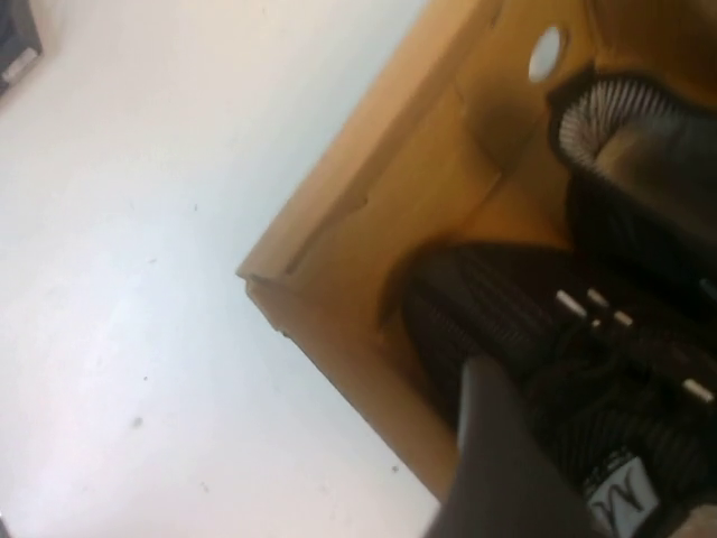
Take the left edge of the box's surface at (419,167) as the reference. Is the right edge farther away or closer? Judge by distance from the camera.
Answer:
farther away
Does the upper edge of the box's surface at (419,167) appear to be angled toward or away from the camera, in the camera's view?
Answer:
toward the camera
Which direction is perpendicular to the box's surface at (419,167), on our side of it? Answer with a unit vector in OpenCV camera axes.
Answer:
x=0.60, y=0.57, z=-0.57
